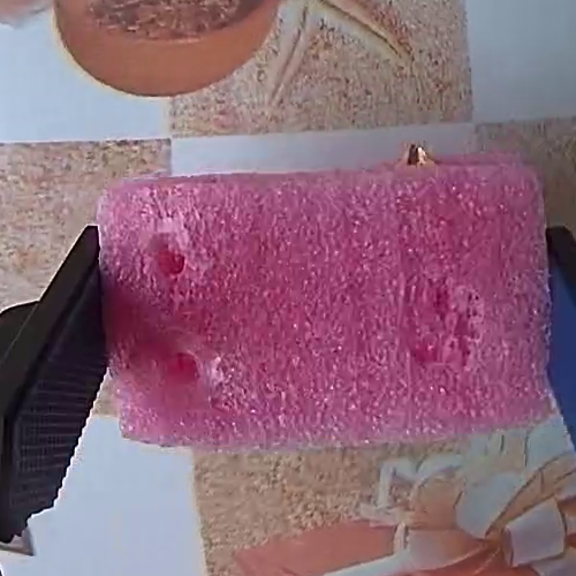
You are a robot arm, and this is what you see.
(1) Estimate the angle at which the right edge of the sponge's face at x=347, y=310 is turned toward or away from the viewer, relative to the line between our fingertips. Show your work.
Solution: Normal (right, down, forward): [-0.04, 0.20, -0.98]
Line between the fingertips: [1.00, 0.01, -0.04]
Result: 0°
